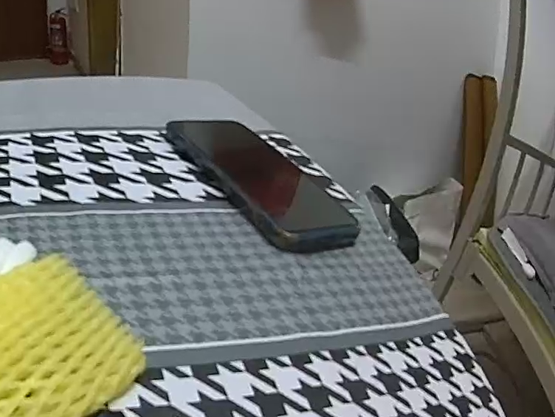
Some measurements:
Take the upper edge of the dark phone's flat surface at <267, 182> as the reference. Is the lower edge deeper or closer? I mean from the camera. closer
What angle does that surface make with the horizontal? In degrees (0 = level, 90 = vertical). 1°
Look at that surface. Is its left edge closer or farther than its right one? closer
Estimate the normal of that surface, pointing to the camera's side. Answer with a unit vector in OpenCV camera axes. x=0.27, y=-0.84, z=-0.46
